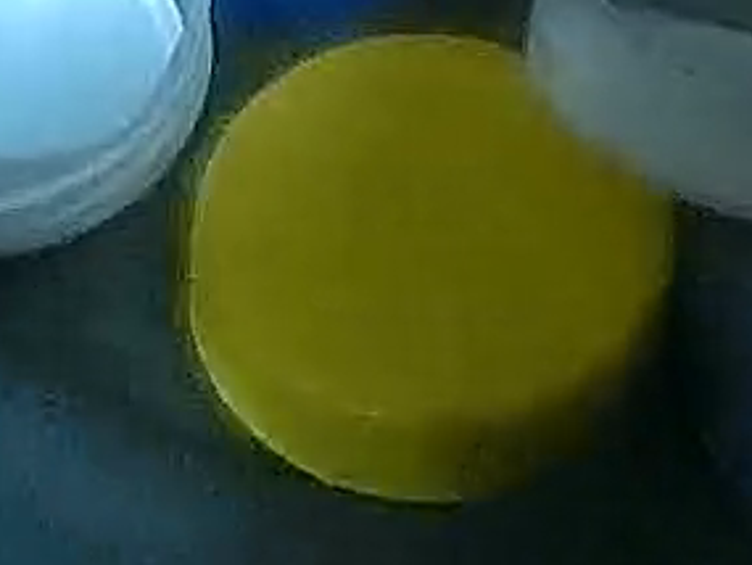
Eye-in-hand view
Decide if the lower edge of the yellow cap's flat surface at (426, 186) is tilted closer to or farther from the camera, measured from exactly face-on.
Closer

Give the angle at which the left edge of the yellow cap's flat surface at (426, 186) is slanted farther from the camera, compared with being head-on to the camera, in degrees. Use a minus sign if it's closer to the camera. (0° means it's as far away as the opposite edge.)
1

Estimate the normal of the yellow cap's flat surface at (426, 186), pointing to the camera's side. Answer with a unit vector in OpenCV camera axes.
x=-0.04, y=-0.32, z=-0.95

